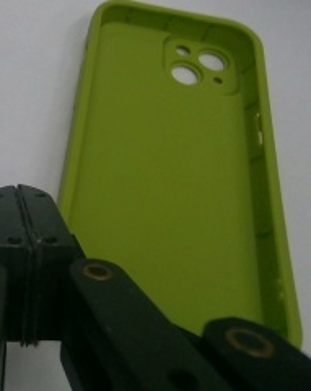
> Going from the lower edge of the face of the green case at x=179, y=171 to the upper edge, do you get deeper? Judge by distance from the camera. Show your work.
Normal (right, down, forward): (0.44, -0.42, -0.80)
Result: yes
